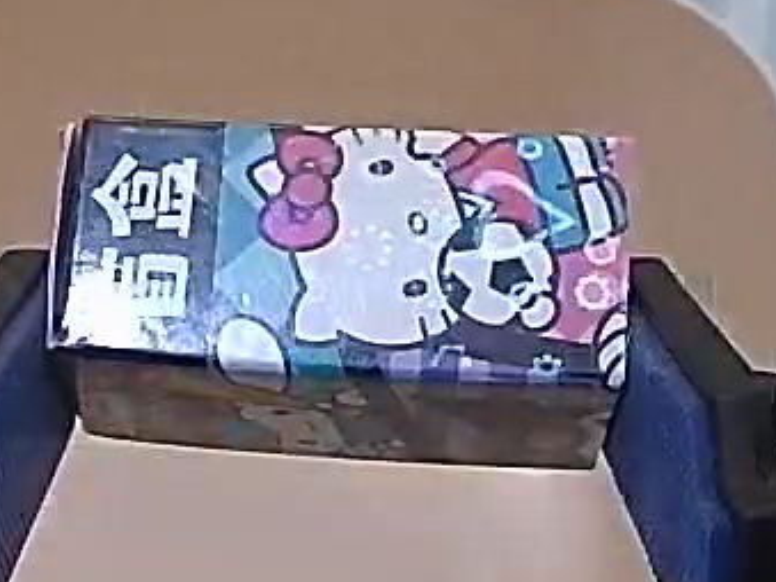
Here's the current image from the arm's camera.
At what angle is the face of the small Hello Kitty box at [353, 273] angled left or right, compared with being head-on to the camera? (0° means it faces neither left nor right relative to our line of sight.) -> 0°
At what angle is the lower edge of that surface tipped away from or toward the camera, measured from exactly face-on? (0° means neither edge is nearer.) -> 24° toward
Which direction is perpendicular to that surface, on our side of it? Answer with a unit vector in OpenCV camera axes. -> [0.01, -0.40, -0.92]
